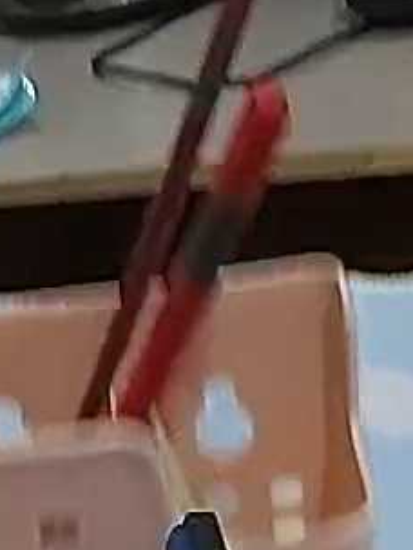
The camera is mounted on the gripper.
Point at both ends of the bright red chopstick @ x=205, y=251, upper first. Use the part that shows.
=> x=281, y=82 and x=127, y=420
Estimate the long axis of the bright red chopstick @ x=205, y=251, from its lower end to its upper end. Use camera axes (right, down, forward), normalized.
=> [0.37, -0.81, -0.46]
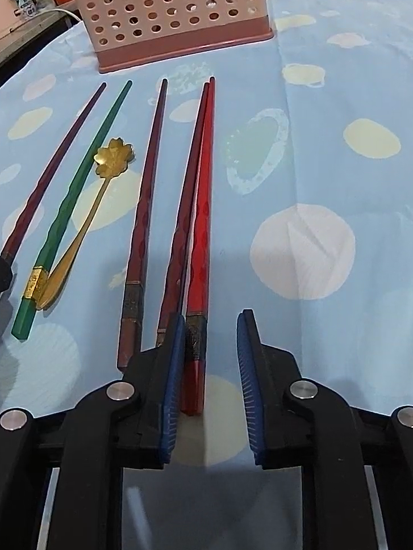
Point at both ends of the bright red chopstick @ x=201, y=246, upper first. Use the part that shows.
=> x=211, y=77 and x=192, y=415
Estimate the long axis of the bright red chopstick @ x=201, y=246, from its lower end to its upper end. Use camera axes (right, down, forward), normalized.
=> [0.03, -0.84, 0.55]
